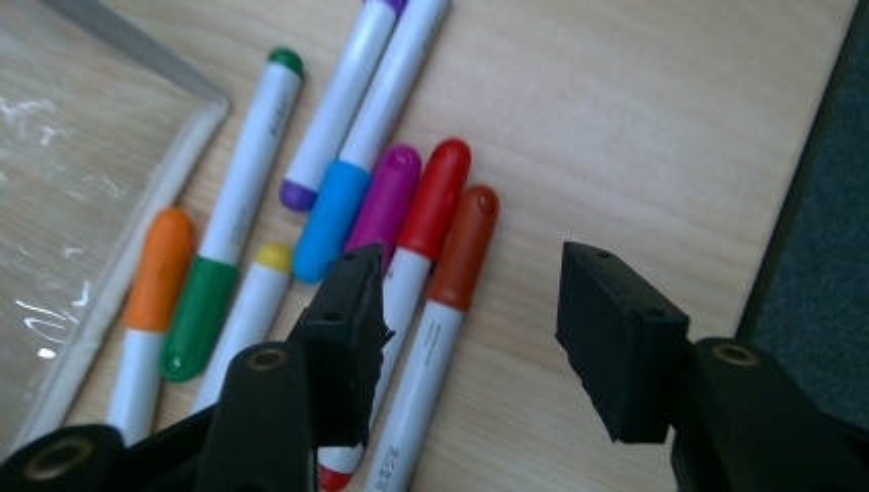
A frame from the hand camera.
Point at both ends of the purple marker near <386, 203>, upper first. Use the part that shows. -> <409, 146> and <363, 259>
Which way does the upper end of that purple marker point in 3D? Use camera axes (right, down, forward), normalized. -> x=0.37, y=-0.92, z=0.10
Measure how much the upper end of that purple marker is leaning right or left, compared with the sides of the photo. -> right by 22 degrees
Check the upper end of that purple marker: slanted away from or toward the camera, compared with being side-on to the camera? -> away
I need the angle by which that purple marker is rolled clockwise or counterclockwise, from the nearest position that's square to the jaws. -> clockwise by 23 degrees
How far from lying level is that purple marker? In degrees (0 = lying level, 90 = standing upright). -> 0 degrees
